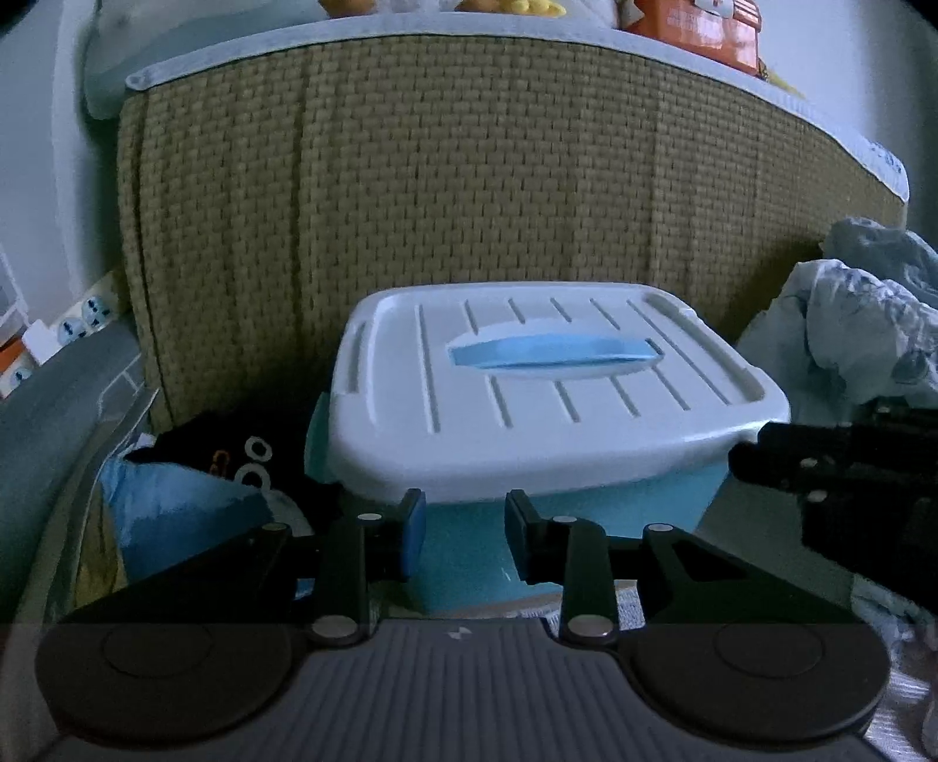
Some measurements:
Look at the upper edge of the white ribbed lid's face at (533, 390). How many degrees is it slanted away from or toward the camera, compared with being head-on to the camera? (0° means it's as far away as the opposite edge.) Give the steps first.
Normal (right, down, forward): x=0.03, y=-0.84, z=-0.54
Result: Away by 57°

